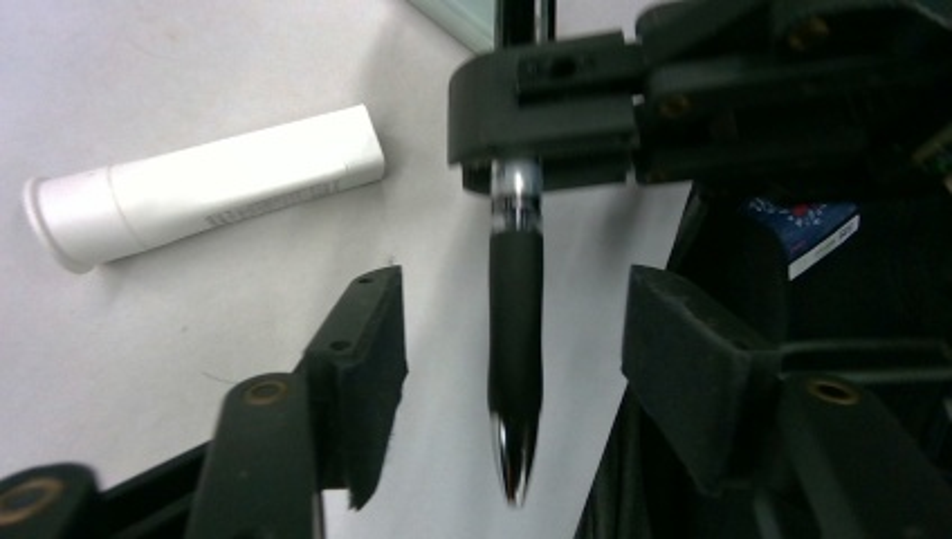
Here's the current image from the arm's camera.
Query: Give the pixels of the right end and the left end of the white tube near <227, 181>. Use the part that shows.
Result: <376, 136> and <39, 238>
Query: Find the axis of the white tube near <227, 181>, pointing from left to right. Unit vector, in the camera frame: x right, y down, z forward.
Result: x=0.90, y=-0.36, z=0.26
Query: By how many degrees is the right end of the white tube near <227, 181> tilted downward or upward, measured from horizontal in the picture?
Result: upward by 17°
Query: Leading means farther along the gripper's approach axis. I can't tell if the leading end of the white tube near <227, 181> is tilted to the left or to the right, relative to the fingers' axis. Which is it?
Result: to the right
